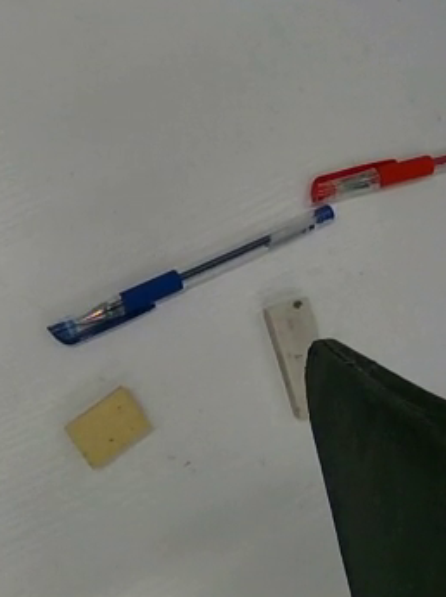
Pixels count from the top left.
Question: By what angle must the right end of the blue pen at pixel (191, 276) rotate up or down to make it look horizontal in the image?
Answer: Turn it 25 deg down

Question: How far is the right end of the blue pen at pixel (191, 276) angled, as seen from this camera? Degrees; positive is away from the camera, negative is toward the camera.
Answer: 16

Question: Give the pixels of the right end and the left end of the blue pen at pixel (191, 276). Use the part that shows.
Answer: (332, 210) and (54, 340)

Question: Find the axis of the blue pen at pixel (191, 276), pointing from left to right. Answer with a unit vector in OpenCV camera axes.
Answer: (0.86, -0.42, 0.29)

